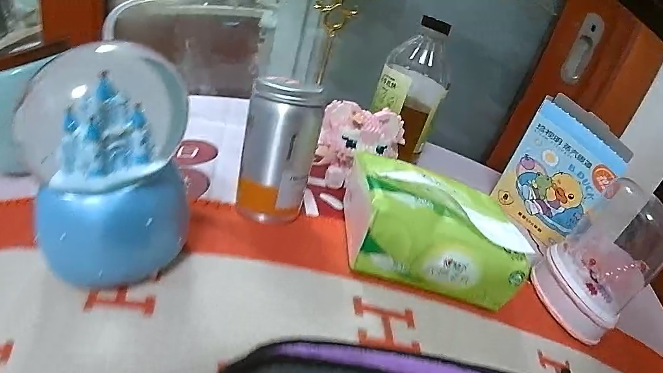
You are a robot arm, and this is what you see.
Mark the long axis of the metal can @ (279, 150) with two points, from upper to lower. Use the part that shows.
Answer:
(292, 79) and (266, 222)
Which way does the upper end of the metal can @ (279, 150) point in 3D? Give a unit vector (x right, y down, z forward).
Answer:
x=0.25, y=-0.91, z=-0.34
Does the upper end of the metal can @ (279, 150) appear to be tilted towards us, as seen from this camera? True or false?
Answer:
True
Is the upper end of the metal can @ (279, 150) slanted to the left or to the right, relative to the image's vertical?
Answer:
Right
